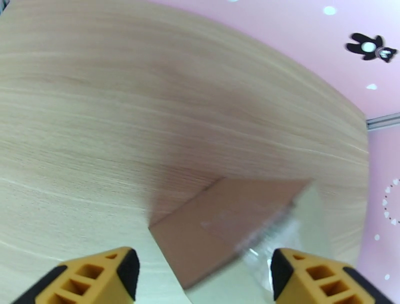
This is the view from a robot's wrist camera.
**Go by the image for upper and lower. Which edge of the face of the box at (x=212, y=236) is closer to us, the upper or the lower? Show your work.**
Normal (right, down, forward): (-0.50, -0.86, -0.09)
Result: lower

